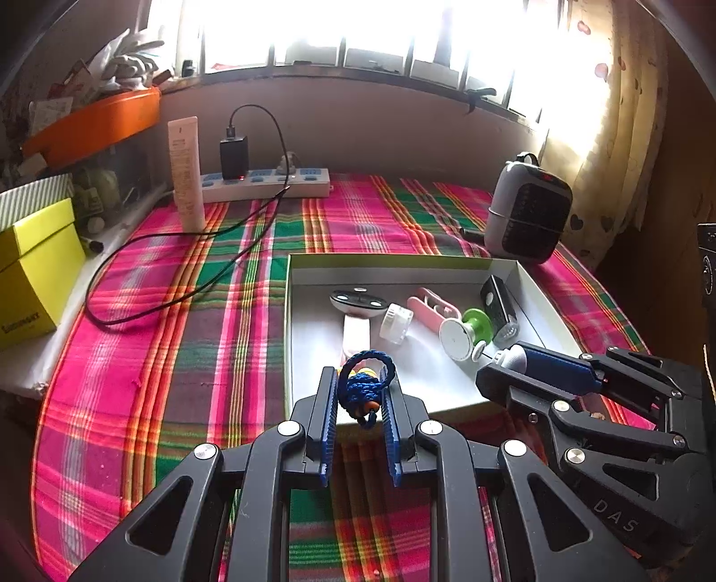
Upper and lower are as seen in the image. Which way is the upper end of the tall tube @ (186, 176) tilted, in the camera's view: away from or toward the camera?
Toward
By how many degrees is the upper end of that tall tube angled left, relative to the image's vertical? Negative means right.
6
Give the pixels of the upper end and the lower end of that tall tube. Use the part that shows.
(182, 118) and (194, 234)
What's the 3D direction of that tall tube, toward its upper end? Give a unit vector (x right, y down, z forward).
(0.09, -0.80, -0.59)
